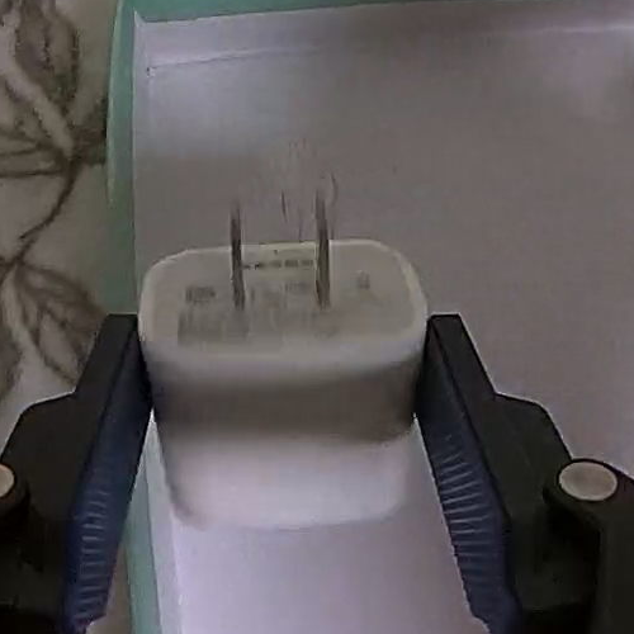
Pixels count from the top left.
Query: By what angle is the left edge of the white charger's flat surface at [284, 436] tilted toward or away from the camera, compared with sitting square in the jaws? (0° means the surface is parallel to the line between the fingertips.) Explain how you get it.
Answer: Normal (right, down, forward): (0.09, 0.46, -0.88)
Line between the fingertips: (1.00, 0.00, 0.07)
Result: 2 degrees toward the camera
